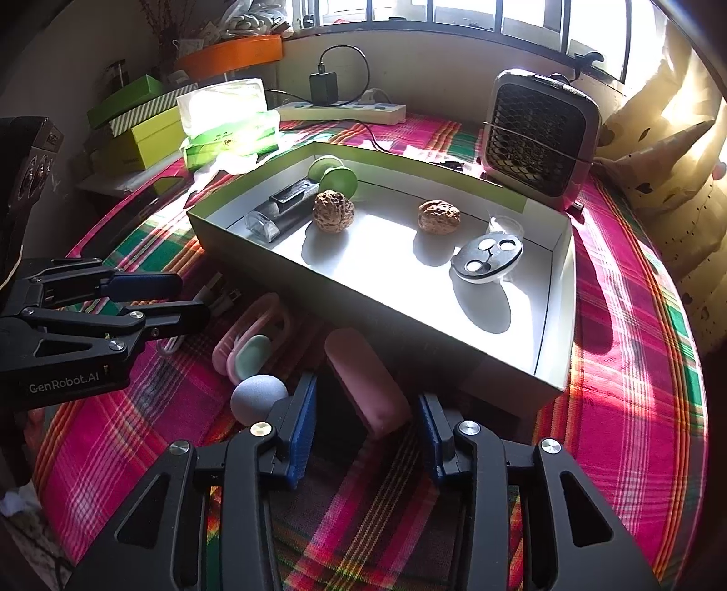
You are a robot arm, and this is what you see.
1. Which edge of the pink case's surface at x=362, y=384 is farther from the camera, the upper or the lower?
upper
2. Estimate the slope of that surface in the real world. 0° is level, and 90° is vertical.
2°
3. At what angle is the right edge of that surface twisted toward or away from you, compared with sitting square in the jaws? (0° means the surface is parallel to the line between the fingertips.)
toward by 3°
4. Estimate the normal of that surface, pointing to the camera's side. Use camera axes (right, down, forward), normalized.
(-0.03, -0.62, -0.78)
